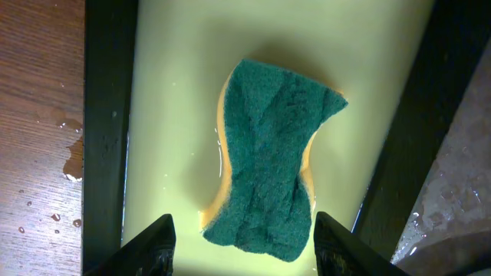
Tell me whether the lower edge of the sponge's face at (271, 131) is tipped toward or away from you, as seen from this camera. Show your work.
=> Normal (right, down, forward): [-0.07, 0.23, -0.97]
Result: away from me
